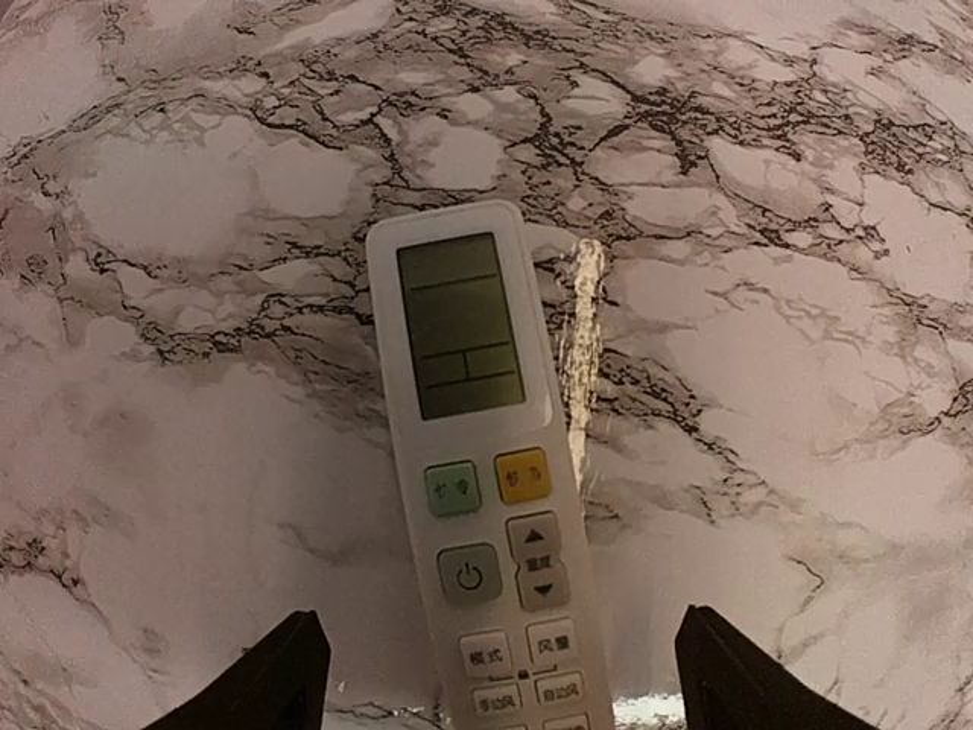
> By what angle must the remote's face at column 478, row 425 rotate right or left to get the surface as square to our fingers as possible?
Turn it left by 1°.
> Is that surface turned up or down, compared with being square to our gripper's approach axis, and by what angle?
Up by 32°.
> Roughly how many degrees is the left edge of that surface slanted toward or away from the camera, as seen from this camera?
Away by 2°.
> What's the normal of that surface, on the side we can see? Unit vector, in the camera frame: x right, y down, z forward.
x=-0.02, y=-0.15, z=-0.99
